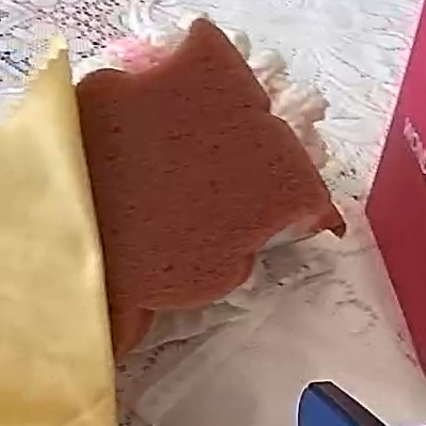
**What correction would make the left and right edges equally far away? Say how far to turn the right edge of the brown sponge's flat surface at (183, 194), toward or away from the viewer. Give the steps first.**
Normal (right, down, forward): x=-0.18, y=0.05, z=-0.98
Result: turn it 12 degrees away from the viewer

